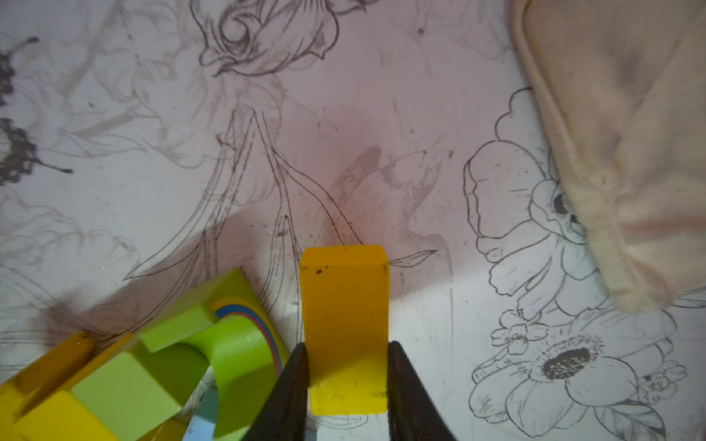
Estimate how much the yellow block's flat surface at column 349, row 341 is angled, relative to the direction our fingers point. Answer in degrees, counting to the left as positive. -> -2
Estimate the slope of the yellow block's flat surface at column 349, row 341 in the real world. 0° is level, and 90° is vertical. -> 1 degree
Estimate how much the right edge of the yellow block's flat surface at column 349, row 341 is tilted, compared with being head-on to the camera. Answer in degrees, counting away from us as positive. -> 2
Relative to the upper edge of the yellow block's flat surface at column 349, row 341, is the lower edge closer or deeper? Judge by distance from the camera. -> deeper
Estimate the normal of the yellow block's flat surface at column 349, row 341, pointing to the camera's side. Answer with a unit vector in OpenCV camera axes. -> x=0.05, y=0.23, z=-0.97
